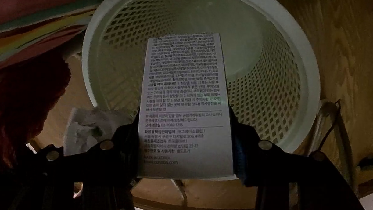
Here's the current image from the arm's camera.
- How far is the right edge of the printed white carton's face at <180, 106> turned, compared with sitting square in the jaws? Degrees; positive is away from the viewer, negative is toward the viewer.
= -5
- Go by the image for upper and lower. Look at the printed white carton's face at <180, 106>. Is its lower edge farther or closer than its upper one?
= Closer
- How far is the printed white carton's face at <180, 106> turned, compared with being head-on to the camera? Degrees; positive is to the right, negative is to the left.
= -6
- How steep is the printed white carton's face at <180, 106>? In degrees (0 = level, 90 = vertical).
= 56°
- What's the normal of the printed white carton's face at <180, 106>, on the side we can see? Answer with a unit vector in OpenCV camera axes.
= x=-0.08, y=-0.32, z=-0.94
